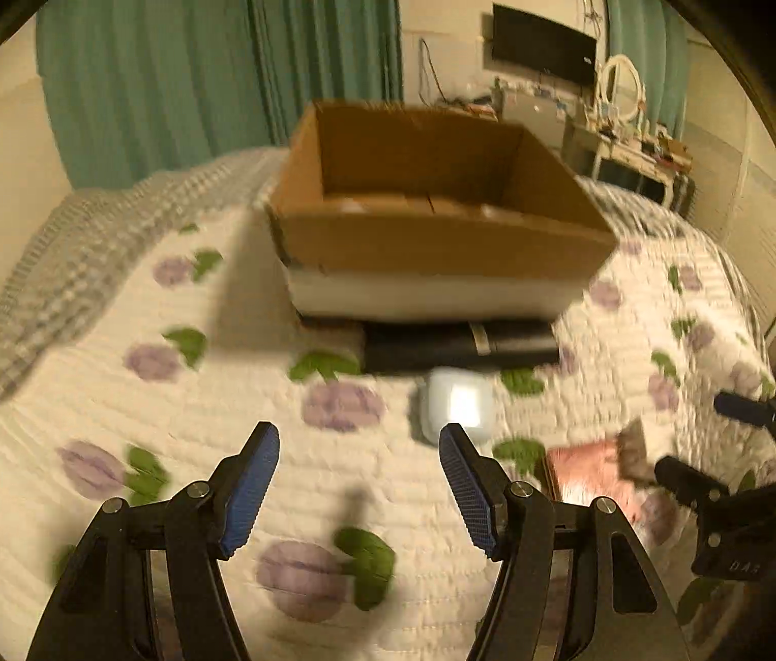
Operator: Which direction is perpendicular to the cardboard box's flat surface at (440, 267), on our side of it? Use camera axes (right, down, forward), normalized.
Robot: (0.08, 0.83, -0.55)
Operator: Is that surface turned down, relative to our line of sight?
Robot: Yes.
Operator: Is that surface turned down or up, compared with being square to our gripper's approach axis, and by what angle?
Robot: Down by 44 degrees.
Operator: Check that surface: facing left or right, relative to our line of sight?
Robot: Right.
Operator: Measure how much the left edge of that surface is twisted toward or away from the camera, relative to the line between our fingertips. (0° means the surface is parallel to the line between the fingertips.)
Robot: Toward by 2 degrees.
